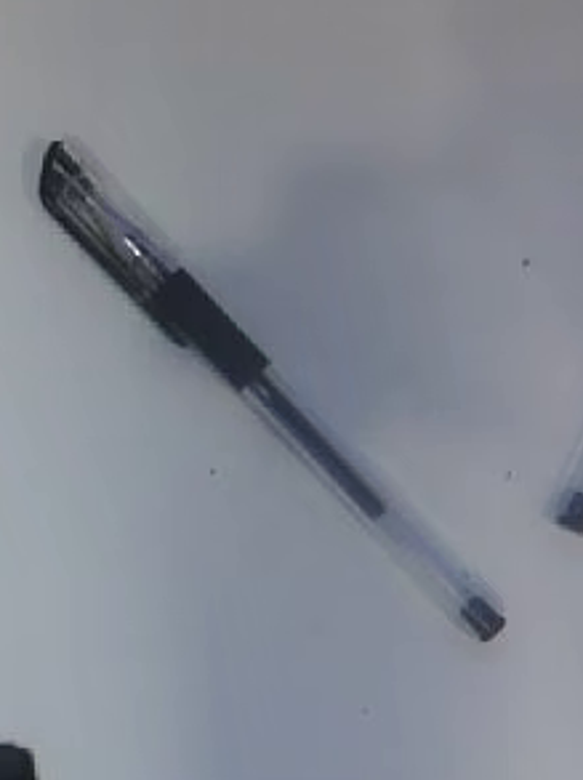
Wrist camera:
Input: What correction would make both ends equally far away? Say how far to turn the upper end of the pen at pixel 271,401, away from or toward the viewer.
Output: Turn it away from the viewer by 6°
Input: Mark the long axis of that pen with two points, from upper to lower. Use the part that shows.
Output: 39,157 and 495,635
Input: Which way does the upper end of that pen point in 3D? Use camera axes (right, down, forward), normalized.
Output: [-0.69, -0.72, -0.10]
